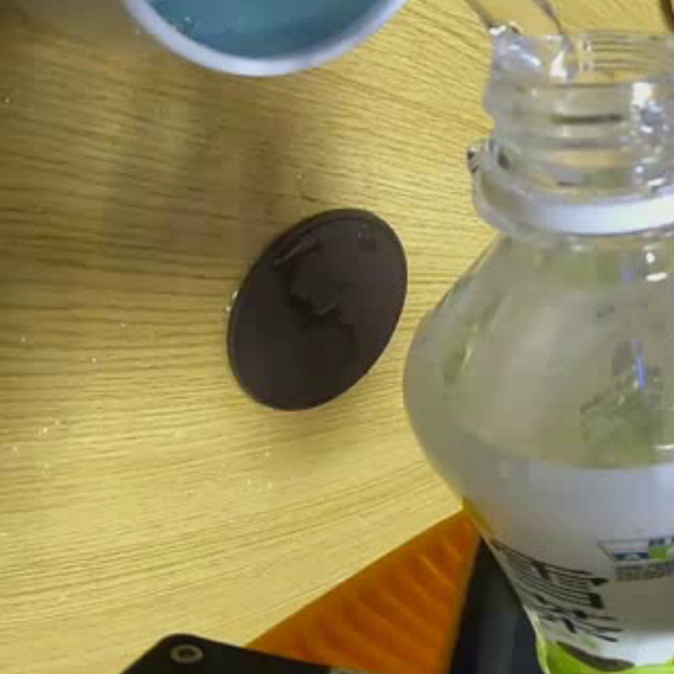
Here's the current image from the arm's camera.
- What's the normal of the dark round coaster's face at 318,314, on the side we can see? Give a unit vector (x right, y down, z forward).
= (0.68, 0.39, -0.62)
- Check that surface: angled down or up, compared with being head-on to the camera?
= down
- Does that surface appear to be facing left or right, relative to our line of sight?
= right
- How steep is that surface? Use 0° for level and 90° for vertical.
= 1 degree
